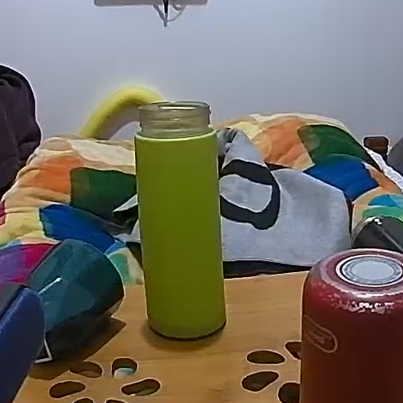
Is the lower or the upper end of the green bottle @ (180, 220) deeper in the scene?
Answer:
Lower
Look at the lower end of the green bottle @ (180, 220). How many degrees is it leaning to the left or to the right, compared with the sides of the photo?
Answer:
1° right
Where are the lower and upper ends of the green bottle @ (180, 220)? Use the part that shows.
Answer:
(183, 339) and (180, 102)
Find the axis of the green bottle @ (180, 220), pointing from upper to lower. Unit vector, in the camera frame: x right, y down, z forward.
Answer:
(-0.01, 0.95, 0.31)
